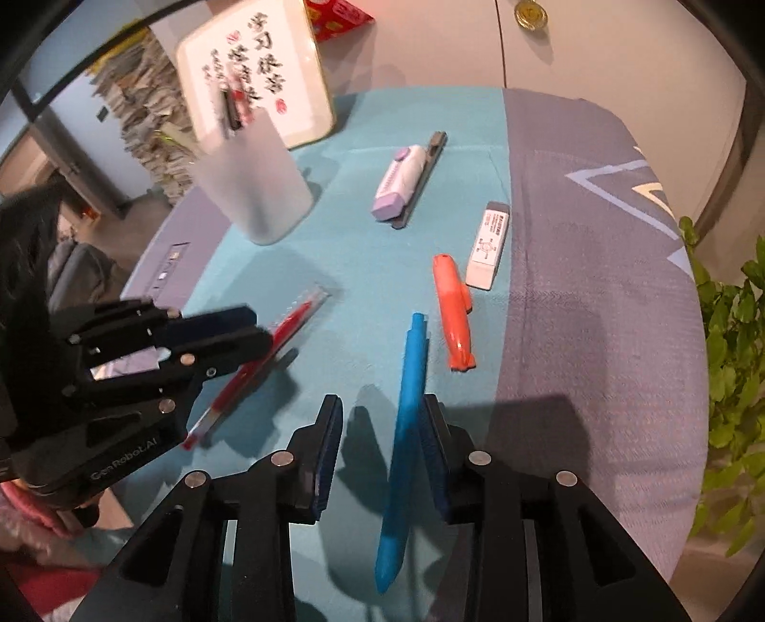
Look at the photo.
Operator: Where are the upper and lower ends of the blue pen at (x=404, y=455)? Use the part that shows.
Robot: (x=419, y=312) and (x=383, y=593)
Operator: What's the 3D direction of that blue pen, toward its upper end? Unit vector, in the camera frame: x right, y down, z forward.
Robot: (0.13, -0.88, 0.45)
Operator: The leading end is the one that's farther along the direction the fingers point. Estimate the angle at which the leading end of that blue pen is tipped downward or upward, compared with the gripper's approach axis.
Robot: Upward by 51 deg
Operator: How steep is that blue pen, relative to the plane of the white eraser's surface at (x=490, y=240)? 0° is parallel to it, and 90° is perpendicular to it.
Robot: 1 deg
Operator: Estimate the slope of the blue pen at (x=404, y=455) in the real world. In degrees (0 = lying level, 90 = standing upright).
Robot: 0 deg
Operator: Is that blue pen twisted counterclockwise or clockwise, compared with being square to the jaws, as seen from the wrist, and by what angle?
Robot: Clockwise by 10 deg
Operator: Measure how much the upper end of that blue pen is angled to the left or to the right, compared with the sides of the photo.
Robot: To the right by 7 deg
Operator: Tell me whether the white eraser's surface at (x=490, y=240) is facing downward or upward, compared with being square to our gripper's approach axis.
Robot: Upward
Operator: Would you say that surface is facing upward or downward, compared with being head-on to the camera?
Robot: Upward
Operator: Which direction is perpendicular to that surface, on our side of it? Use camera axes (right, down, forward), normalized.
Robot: (-0.27, -0.46, -0.85)
